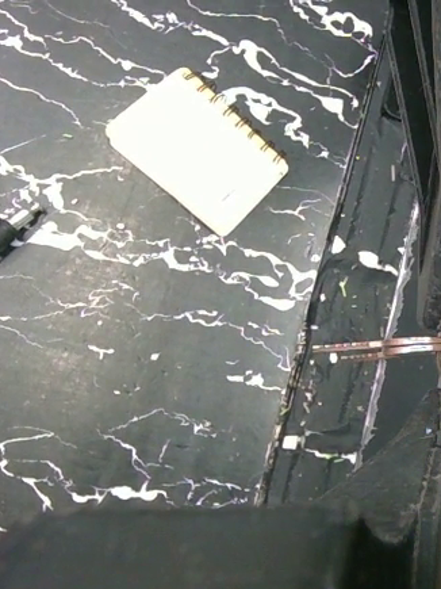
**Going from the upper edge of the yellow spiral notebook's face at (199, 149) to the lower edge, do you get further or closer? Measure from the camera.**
closer

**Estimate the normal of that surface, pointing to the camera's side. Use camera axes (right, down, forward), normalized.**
x=0.00, y=-0.08, z=-1.00

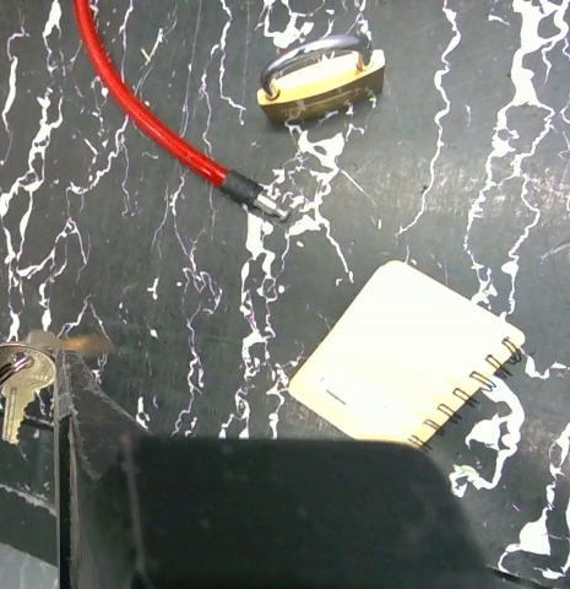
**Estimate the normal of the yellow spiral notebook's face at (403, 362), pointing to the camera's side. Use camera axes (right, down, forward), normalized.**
x=-0.17, y=-0.01, z=-0.99

